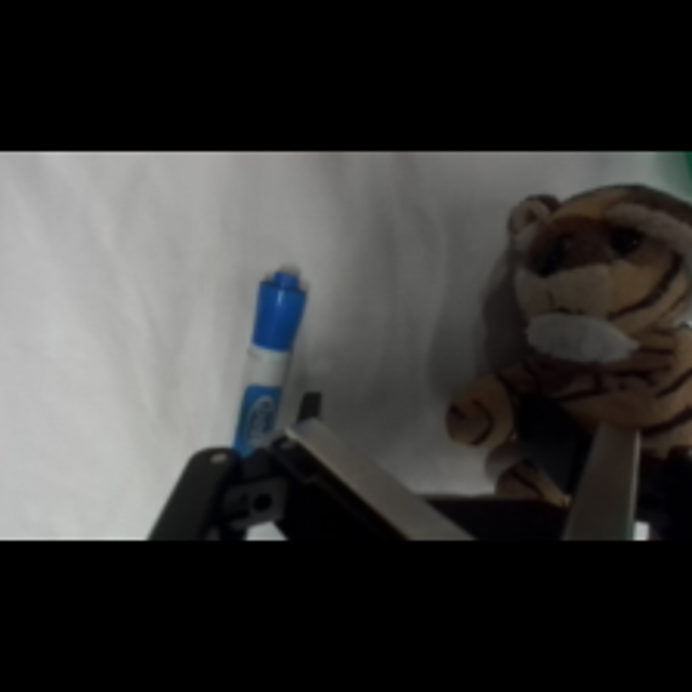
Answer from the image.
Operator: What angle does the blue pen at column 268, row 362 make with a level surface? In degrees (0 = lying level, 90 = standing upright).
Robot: 0°
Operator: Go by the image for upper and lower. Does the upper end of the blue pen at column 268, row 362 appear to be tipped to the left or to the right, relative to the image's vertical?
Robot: right
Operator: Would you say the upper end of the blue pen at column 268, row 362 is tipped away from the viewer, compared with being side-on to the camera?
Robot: no
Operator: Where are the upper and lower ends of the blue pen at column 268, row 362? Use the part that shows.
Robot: column 287, row 272 and column 249, row 456
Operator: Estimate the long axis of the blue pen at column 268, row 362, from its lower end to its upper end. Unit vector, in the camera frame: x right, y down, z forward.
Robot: (0.24, -0.94, -0.22)
